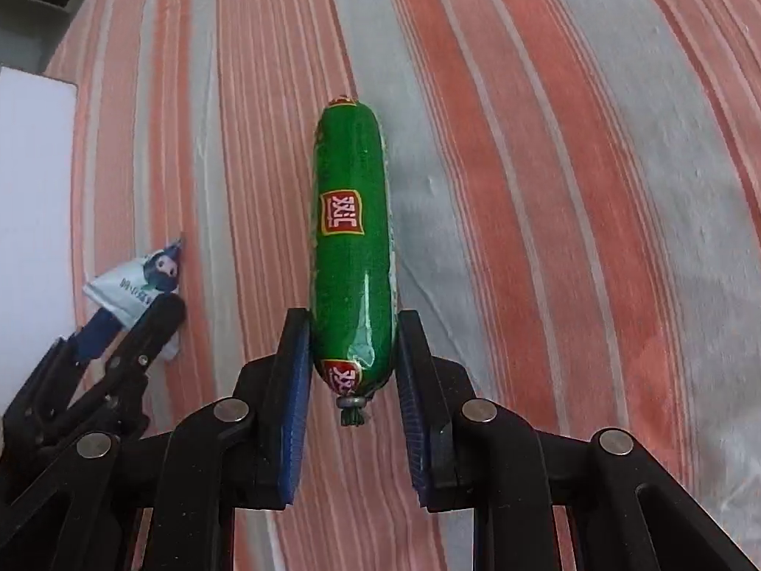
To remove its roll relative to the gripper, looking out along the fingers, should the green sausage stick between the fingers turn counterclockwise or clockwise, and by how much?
Turn it 2 degrees CW
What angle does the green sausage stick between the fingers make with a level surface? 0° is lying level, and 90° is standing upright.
13 degrees
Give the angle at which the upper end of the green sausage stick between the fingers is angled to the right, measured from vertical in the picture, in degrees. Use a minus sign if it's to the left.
-2
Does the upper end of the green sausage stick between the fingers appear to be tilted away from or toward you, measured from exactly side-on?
Away
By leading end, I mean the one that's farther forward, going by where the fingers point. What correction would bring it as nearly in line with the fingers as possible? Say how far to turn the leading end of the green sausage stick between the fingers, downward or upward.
Turn it 47 degrees down
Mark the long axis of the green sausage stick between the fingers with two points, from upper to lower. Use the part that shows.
(346, 98) and (357, 425)
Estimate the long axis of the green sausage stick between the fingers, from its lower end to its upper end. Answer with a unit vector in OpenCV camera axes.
(-0.06, -0.95, 0.31)
